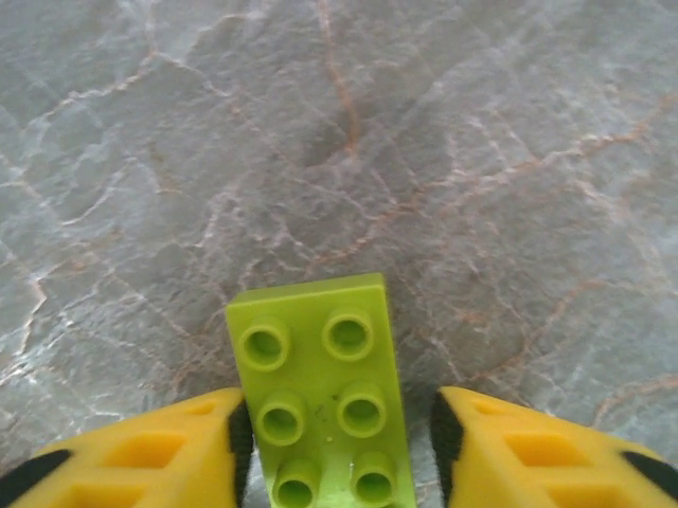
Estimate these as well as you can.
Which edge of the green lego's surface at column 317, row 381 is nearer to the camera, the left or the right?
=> Right
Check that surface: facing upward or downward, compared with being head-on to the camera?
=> Down
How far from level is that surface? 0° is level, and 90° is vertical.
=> 2°
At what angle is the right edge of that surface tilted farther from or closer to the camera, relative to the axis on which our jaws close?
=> 4° closer
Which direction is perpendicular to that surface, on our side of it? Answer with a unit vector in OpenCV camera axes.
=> x=-0.08, y=0.24, z=-0.97
